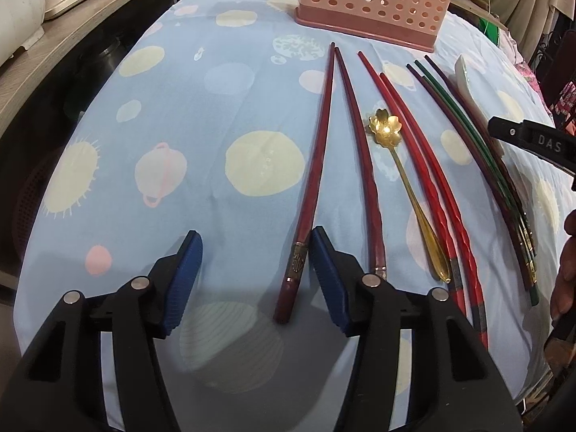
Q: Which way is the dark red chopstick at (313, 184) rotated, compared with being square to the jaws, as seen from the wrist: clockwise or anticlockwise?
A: Clockwise.
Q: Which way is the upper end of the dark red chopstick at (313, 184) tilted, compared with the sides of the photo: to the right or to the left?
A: Right.
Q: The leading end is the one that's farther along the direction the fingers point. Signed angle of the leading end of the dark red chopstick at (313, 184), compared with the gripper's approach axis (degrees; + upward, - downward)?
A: 43
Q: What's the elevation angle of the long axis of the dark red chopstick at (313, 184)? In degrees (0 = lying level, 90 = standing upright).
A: 0 degrees.
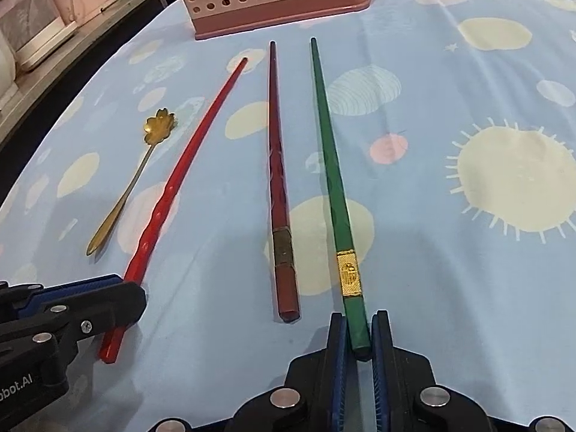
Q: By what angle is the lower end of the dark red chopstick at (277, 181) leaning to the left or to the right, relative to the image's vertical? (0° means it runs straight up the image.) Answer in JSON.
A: {"direction": "right", "degrees": 3}
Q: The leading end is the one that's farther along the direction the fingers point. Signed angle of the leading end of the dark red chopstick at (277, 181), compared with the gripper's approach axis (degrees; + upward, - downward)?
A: 38
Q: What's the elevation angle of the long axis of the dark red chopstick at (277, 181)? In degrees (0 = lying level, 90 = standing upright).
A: 1 degree.
